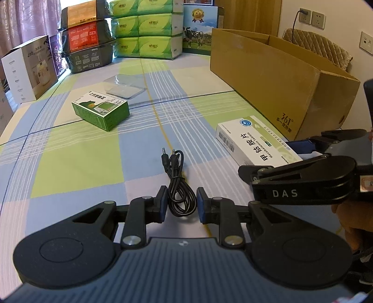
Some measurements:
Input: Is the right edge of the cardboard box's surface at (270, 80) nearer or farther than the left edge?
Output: Nearer
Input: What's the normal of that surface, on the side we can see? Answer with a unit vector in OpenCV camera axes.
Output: x=-0.95, y=0.24, z=-0.20
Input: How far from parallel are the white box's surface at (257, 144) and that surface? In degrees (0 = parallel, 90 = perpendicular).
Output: 89°
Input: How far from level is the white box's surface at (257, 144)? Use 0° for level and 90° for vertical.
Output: 2°
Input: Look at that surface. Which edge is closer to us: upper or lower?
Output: The lower edge
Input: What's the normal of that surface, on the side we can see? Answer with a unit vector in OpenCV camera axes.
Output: x=-0.01, y=-0.70, z=-0.71
